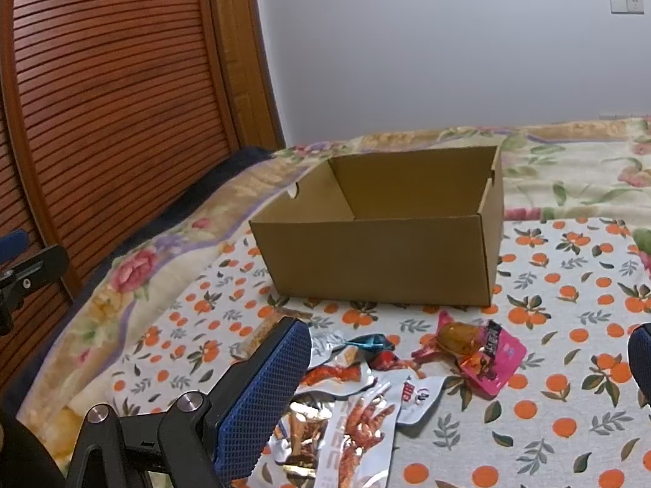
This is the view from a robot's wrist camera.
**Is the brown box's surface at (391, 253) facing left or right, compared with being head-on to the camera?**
Left.

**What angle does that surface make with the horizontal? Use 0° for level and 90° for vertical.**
87°.

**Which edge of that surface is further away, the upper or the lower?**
The lower edge.

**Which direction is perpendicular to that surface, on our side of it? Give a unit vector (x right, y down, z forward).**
x=-0.42, y=0.56, z=-0.72

